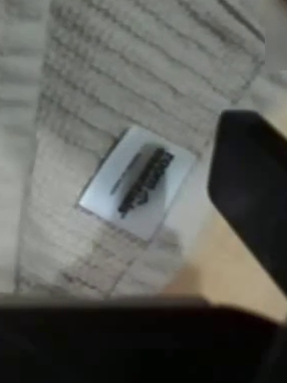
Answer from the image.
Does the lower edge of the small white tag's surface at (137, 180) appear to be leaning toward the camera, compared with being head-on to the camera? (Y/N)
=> N
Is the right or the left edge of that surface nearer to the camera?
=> The left edge.
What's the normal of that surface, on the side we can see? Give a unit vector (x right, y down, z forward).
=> [0.36, 0.36, -0.86]
